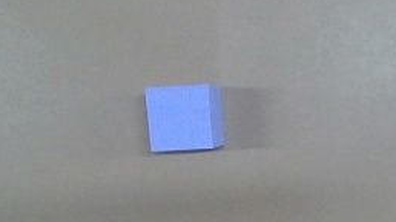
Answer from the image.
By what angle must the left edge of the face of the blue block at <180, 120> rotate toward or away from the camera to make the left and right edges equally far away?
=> Turn it 15° toward the camera
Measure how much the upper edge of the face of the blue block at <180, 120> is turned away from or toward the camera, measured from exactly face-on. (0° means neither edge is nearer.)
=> 3° toward
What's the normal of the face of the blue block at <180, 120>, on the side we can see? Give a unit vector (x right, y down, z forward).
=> (-0.24, 0.04, -0.97)
